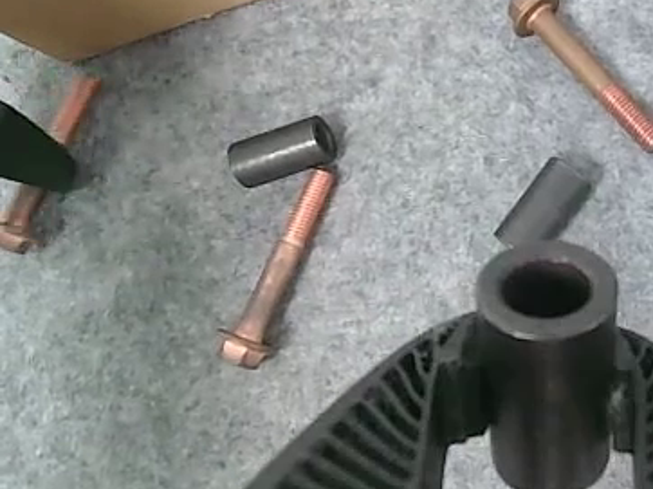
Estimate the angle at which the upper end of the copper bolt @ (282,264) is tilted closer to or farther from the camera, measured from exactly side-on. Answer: 3° farther
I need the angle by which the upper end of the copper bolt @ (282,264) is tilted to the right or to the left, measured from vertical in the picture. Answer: 25° right
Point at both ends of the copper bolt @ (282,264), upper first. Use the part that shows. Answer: (327,169) and (235,364)
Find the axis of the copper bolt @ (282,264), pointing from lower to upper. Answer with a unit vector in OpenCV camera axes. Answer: x=0.39, y=-0.91, z=0.09
